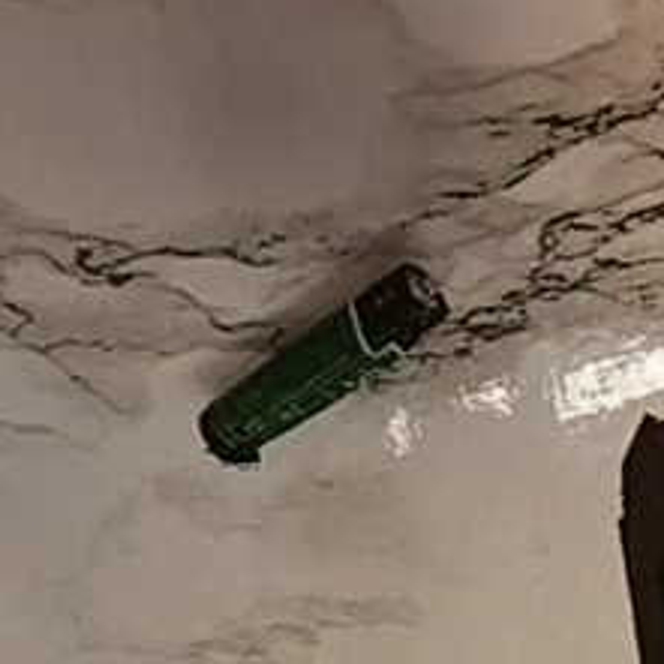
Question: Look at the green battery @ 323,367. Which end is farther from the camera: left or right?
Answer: Left.

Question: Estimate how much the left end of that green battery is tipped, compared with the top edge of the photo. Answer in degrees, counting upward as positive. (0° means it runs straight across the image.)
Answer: -35

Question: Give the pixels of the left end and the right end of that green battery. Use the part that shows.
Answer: 206,446 and 436,285

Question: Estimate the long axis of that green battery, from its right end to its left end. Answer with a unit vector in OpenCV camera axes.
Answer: x=-0.73, y=0.54, z=0.42

